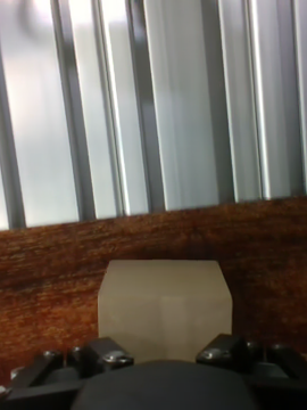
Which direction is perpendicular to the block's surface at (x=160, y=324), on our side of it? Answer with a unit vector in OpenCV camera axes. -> x=-0.09, y=0.06, z=-0.99
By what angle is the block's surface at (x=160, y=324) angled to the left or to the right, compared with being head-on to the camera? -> to the left by 5 degrees
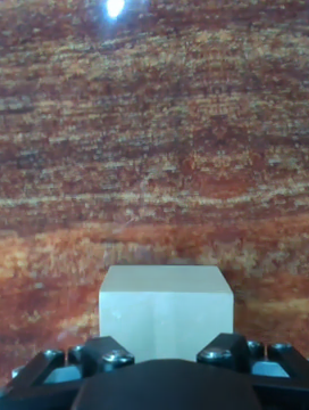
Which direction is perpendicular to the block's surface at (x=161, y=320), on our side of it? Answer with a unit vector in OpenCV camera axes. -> x=-0.04, y=-0.05, z=-1.00
